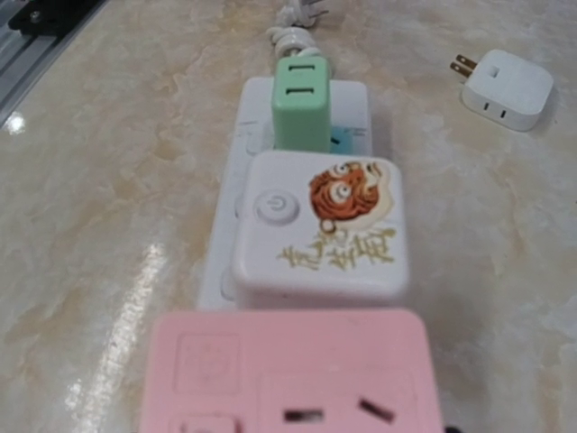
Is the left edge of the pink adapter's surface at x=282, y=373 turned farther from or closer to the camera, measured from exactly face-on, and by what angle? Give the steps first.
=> Normal (right, down, forward): [0.07, -0.63, -0.77]
Result: closer to the camera by 3°
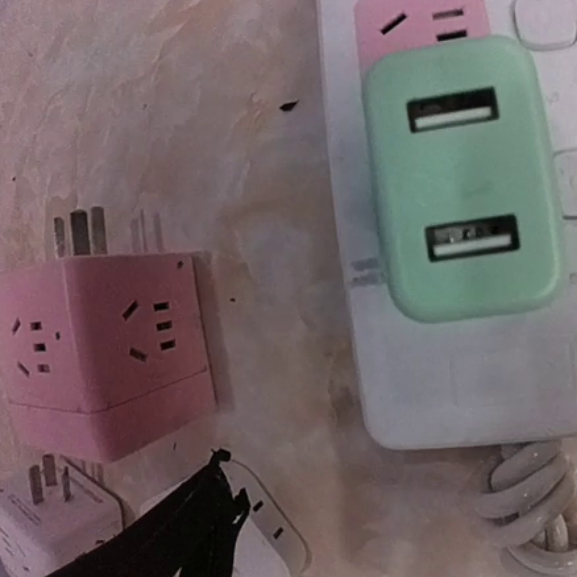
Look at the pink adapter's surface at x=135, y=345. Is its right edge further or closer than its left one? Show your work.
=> Normal (right, down, forward): [0.88, -0.10, -0.47]
Result: further
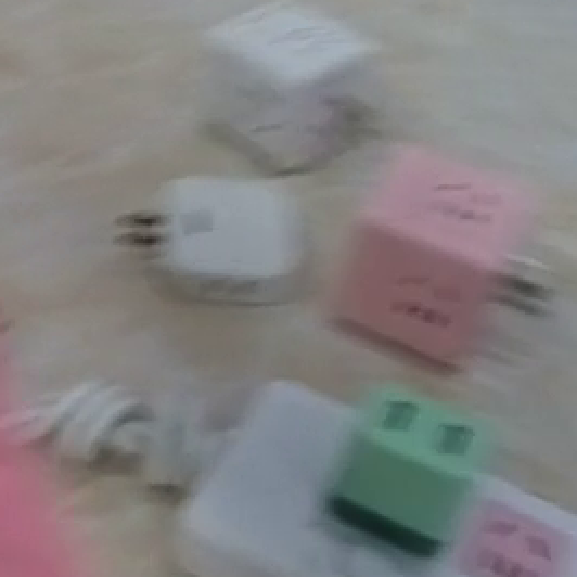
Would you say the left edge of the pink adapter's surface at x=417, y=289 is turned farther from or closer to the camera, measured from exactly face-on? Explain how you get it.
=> Normal (right, down, forward): [-0.39, 0.58, -0.72]
Result: farther from the camera
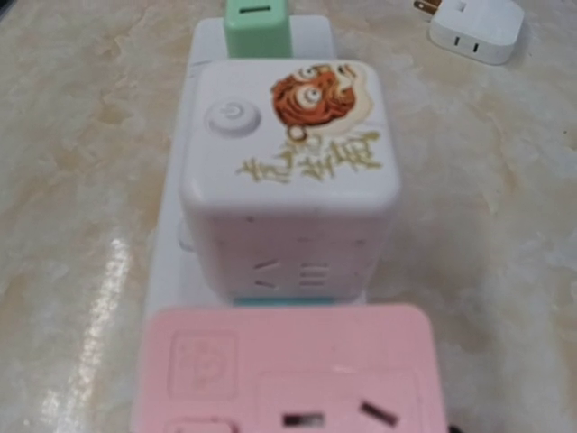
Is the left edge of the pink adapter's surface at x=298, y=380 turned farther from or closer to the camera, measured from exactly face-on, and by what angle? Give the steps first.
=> Normal (right, down, forward): [0.01, -0.55, -0.83]
Result: closer to the camera by 2°
